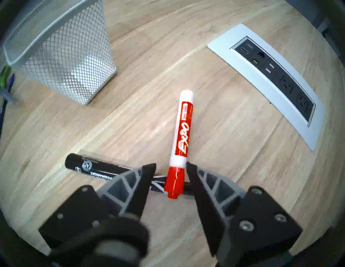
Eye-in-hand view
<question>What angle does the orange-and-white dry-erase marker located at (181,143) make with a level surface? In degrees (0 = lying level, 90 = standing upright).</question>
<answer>13°</answer>
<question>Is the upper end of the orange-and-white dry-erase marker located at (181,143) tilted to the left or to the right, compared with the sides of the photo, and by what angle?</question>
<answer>8° right</answer>
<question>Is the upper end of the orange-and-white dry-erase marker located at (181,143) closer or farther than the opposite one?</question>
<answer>Farther</answer>
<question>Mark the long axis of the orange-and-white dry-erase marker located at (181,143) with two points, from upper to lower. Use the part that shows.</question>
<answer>(188,90) and (173,199)</answer>
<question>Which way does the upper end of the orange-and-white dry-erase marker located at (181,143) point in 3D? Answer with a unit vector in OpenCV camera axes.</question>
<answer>x=0.15, y=-0.88, z=0.45</answer>
